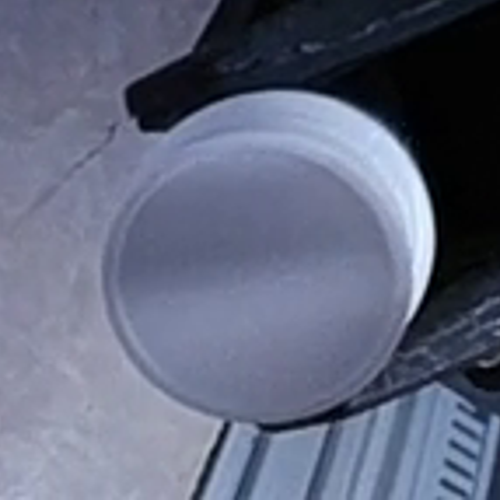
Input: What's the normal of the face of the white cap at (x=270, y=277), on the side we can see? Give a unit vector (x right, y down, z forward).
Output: x=-0.08, y=0.16, z=-0.98
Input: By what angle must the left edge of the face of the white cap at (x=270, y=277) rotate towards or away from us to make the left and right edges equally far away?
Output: Turn it towards us by 4°.
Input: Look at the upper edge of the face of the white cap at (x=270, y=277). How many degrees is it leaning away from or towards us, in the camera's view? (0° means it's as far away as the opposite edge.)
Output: Towards us by 11°.
